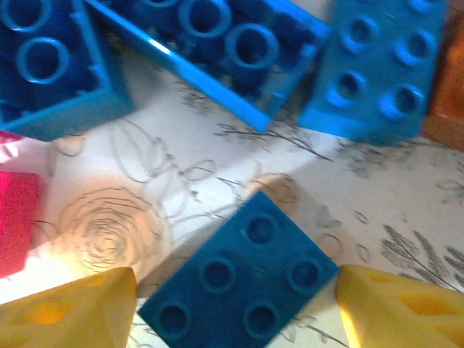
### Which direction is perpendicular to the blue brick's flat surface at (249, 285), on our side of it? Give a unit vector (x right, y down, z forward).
[0.04, -0.19, -0.98]

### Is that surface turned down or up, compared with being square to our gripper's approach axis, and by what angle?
Up by 36 degrees

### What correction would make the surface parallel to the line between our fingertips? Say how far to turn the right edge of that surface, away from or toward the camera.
Turn it toward the camera by 3 degrees

